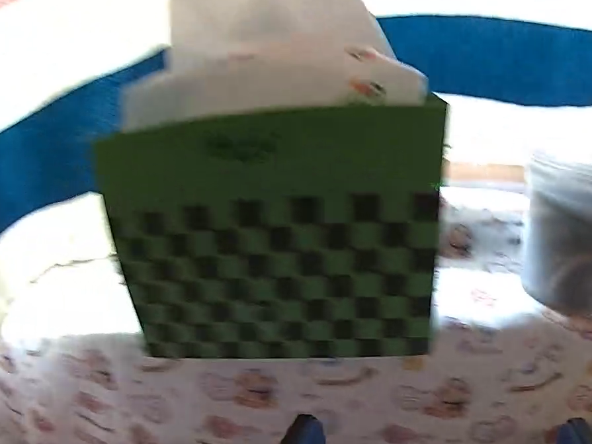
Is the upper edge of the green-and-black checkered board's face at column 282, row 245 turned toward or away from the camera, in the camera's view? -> Toward
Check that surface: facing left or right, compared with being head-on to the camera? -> Left
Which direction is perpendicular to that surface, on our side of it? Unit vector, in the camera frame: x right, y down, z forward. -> [-0.17, 0.38, -0.91]
